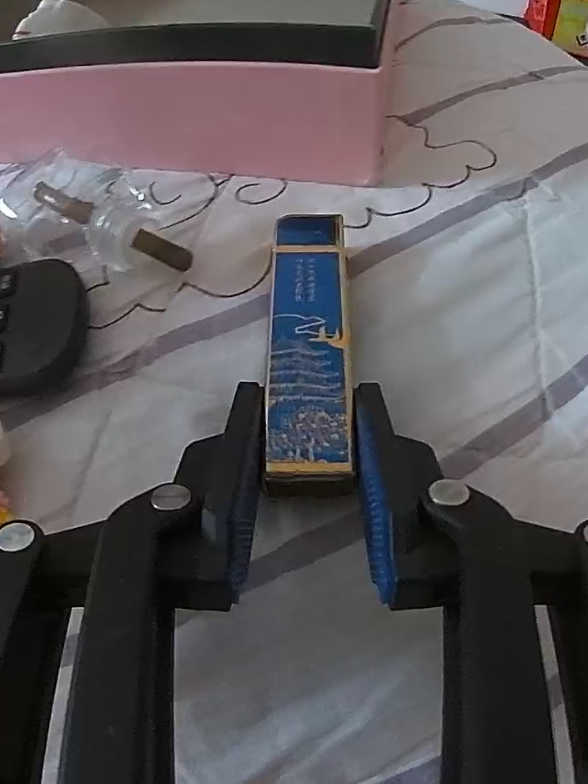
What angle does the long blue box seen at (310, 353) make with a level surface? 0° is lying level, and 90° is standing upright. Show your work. Ends: upper (310, 214); lower (310, 491)
Axis, lower to upper (right, down, forward): x=0.02, y=-0.85, z=0.53
Up: x=-0.05, y=-0.47, z=-0.88
Result: 4 degrees
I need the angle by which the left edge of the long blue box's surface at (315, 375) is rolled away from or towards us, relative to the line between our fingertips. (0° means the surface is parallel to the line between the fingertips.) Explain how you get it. Normal (right, down, forward): x=-0.02, y=-0.53, z=-0.85
Line between the fingertips: x=1.00, y=0.00, z=-0.01
Result: 1 degree away from us
